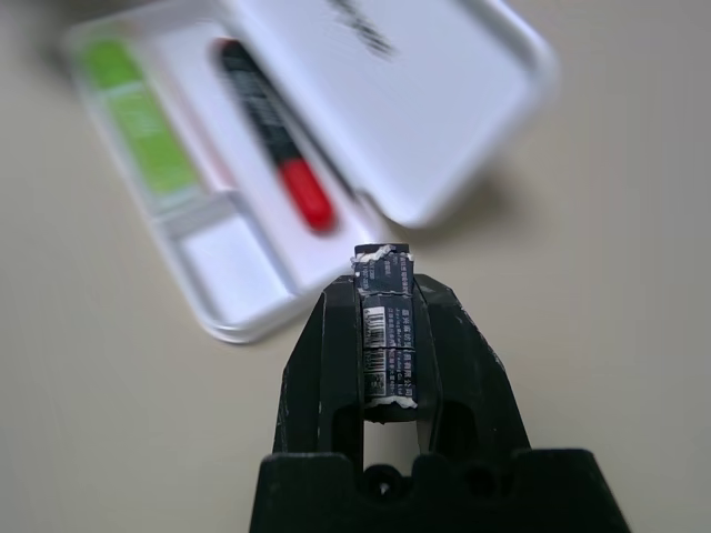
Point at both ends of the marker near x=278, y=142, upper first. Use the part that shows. x=225, y=42 and x=325, y=230
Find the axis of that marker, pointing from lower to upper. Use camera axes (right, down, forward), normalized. (-0.45, -0.83, 0.33)
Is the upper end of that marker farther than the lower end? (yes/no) yes
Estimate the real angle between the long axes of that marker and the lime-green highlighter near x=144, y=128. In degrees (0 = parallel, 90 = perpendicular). 5 degrees
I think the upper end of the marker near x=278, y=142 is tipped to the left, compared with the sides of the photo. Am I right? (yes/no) yes
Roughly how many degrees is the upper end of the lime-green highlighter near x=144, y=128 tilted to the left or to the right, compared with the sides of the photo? 28 degrees to the left
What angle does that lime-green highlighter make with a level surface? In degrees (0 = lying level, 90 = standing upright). 2 degrees
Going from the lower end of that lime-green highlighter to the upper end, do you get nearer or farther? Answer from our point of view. farther
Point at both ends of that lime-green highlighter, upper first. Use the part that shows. x=96, y=40 and x=185, y=203
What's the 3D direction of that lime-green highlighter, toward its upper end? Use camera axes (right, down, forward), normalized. (-0.53, -0.80, 0.29)
